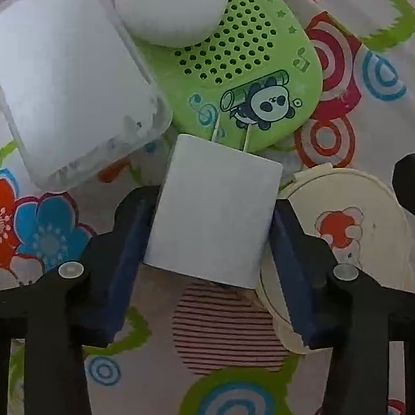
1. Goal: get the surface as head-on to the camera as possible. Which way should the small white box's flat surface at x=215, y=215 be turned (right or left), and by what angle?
turn it left by 11 degrees
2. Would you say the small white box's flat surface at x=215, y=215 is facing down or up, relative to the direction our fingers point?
up
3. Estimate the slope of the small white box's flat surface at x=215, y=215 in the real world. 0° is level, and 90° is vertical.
9 degrees
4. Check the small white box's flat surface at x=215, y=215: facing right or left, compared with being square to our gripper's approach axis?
right
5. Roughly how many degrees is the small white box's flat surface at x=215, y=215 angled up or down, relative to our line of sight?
up by 3 degrees
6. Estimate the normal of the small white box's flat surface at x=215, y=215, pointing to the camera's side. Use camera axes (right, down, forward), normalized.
[0.17, -0.07, -0.98]
